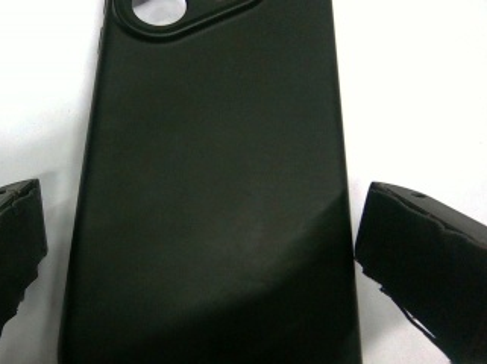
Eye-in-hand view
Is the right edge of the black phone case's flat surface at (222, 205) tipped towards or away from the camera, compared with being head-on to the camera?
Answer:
Away
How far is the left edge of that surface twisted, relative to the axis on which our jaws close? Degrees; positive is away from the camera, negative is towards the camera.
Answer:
0
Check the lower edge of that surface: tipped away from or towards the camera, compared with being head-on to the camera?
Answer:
Towards
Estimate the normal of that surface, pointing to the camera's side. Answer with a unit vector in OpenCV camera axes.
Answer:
(0.21, -0.22, -0.95)
